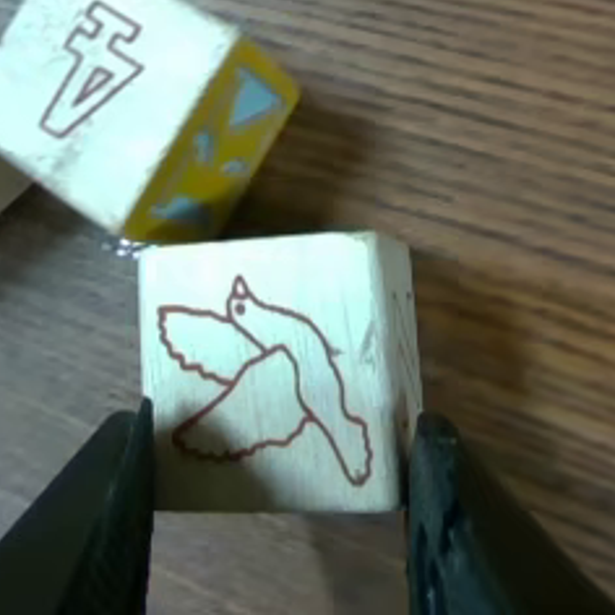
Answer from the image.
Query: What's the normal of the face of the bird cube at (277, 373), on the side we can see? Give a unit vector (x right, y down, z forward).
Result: x=-0.25, y=0.02, z=-0.97
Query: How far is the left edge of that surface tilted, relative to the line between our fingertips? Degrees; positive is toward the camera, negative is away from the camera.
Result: -16
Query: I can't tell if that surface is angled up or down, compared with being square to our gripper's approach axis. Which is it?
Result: up
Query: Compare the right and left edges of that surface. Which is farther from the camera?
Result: the left edge
